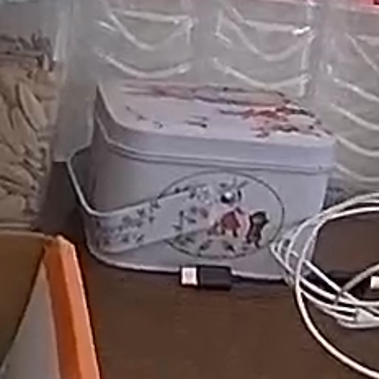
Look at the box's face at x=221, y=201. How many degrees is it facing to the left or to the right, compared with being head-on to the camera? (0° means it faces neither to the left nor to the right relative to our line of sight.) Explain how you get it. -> Normal (right, down, forward): [0.26, 0.26, -0.93]
Result: Right by 17 deg.
